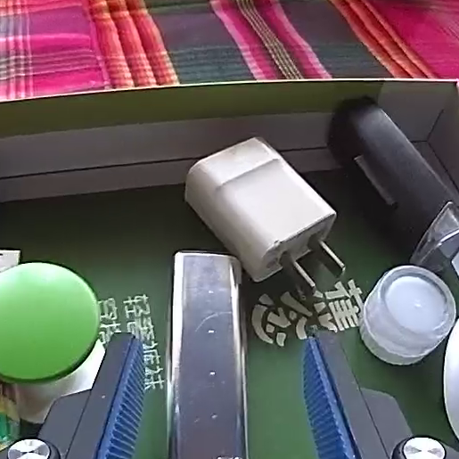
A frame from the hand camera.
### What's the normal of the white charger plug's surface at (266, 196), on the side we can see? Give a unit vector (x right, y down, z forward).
[0.18, -0.58, -0.79]

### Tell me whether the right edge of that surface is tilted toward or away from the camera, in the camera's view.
Away.

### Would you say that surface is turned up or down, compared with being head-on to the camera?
Up.

